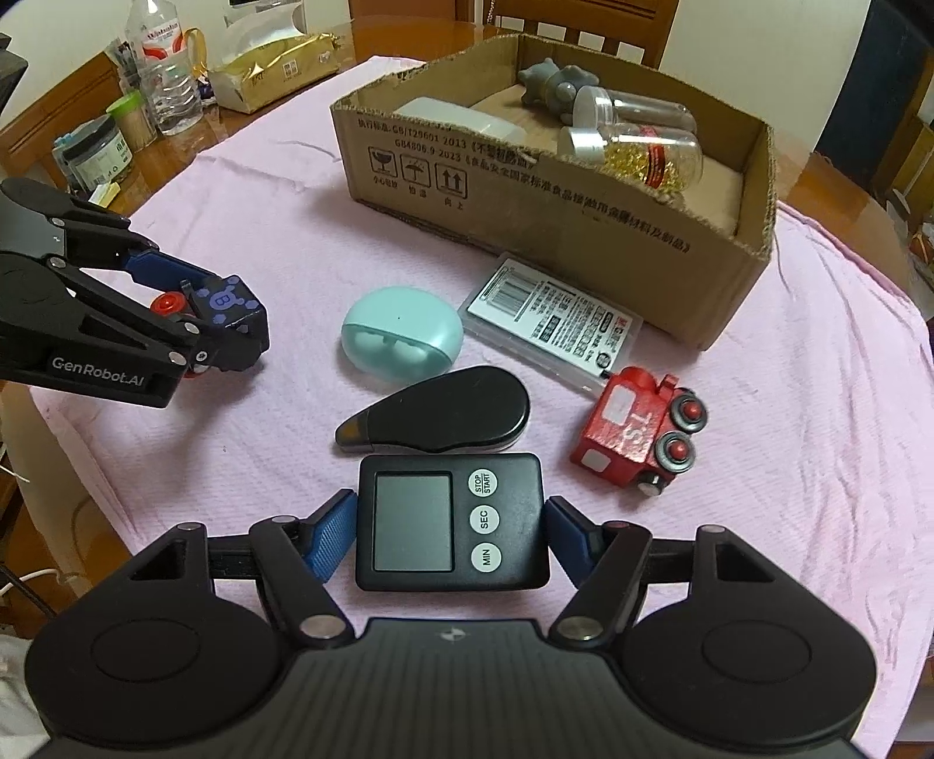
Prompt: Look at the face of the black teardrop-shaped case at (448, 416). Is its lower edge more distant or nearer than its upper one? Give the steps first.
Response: Normal (right, down, forward): [0.00, -0.50, -0.87]
Result: nearer

